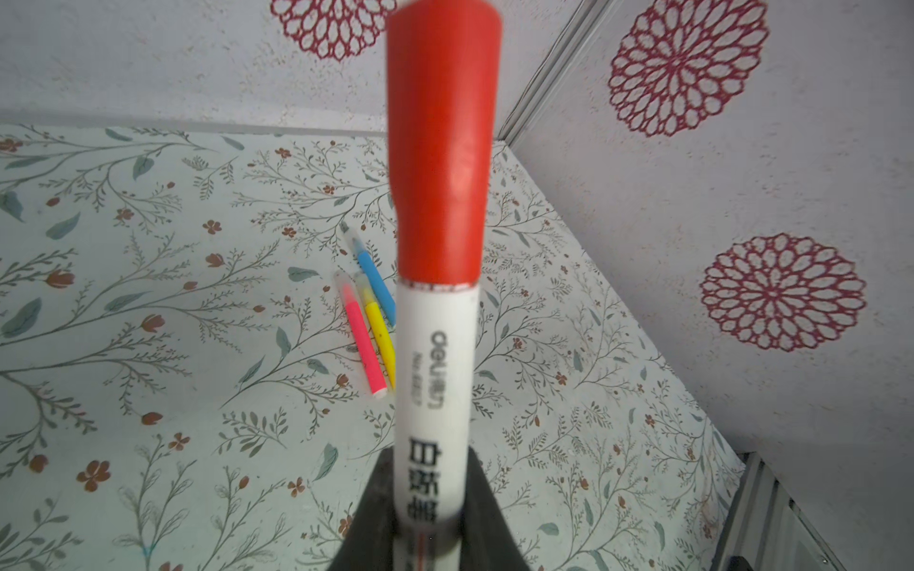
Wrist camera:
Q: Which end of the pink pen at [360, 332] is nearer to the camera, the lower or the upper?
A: lower
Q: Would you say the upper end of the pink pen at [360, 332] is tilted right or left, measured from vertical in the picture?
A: left
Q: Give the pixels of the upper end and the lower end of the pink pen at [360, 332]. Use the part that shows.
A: [339, 269] and [381, 397]
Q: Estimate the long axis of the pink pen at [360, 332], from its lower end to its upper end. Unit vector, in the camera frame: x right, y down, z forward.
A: (-0.43, -0.83, 0.36)
